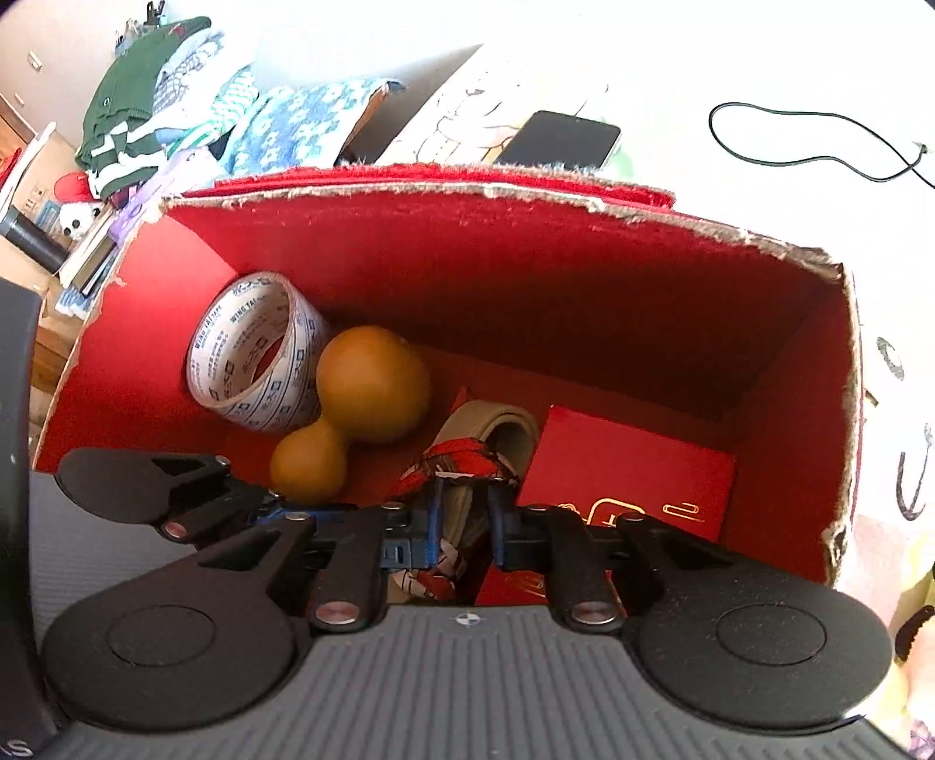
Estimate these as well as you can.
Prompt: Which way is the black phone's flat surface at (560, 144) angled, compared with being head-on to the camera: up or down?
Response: up

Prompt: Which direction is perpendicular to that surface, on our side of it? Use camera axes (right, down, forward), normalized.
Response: (-0.22, -0.37, -0.90)

